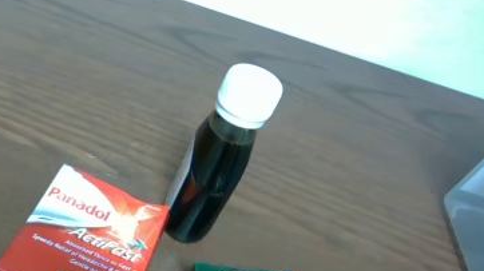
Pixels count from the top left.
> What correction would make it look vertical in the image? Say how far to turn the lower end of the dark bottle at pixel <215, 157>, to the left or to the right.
Turn it to the right by 25°.
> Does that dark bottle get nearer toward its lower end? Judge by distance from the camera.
No.
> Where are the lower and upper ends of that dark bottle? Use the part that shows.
<176, 240> and <258, 66>
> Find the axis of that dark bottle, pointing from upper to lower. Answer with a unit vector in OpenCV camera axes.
x=-0.39, y=0.83, z=0.40
